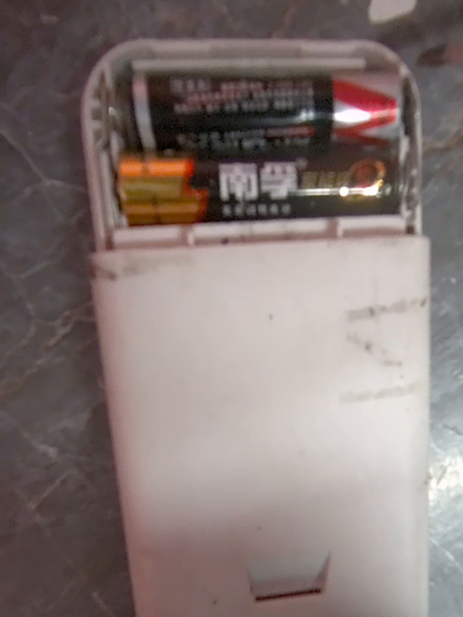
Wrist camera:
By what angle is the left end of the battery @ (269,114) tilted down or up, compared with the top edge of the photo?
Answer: 2 deg down
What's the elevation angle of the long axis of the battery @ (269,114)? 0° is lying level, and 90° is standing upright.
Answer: 1 deg
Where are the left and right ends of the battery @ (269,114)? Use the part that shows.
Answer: (134,117) and (402,110)
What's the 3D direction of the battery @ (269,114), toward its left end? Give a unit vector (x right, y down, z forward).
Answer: x=-1.00, y=0.07, z=0.02
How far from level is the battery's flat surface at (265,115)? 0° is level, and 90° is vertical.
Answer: 2 deg
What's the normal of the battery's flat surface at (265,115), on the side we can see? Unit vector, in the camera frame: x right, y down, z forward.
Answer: x=-0.02, y=0.01, z=-1.00
